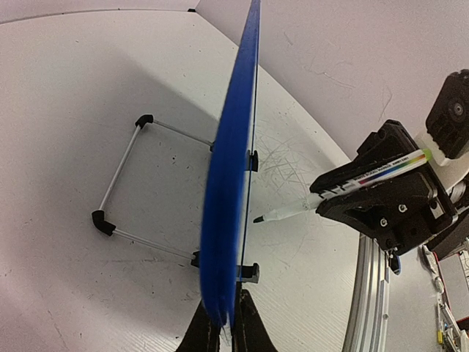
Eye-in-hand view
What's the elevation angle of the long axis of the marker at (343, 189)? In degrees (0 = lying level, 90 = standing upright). 50 degrees
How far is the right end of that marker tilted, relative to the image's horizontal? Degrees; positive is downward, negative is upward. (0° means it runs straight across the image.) -22
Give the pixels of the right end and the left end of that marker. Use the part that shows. (430, 152) and (253, 221)
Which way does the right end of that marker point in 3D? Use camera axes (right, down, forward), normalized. x=0.94, y=-0.33, z=-0.11
